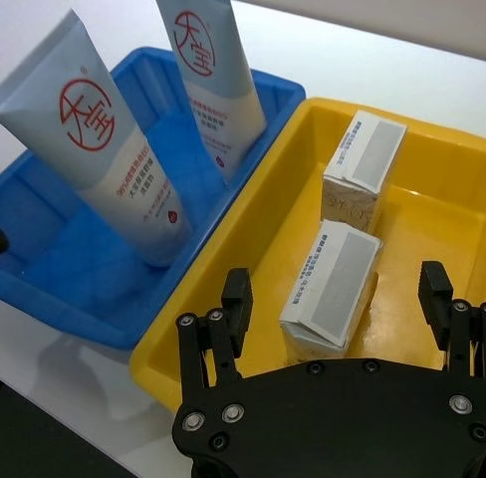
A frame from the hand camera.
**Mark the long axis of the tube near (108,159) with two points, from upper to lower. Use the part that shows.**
(9,32) and (182,255)

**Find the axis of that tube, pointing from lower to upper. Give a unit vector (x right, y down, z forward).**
[-0.28, -0.57, -0.77]

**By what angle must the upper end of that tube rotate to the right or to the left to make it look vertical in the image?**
turn it right by 38°

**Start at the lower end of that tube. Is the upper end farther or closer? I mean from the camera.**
closer

